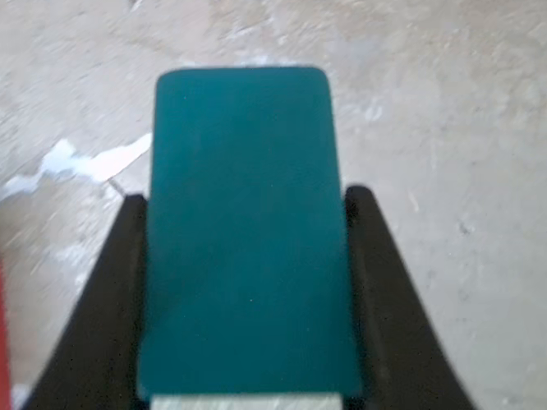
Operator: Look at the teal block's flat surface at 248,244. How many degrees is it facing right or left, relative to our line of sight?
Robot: right by 3°
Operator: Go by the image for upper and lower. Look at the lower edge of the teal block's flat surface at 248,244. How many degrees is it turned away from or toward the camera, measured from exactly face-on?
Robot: toward the camera by 6°
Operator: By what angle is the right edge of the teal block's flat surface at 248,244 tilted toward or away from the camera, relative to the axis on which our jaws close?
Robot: away from the camera by 1°
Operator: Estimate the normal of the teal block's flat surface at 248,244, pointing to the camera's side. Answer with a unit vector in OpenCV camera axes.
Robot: x=0.09, y=-0.16, z=-0.98
